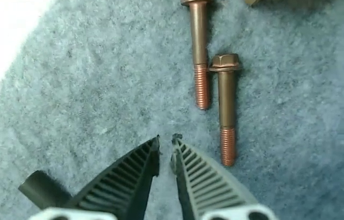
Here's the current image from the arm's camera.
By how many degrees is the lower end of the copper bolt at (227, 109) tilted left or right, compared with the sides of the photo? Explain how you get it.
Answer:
Ends: lower (228, 166); upper (225, 54)
Result: 1° right.
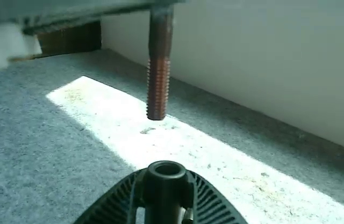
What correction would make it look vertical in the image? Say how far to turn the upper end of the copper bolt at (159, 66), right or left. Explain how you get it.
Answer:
Ends: upper (162, 5); lower (156, 120)
Result: Turn it 3° left.
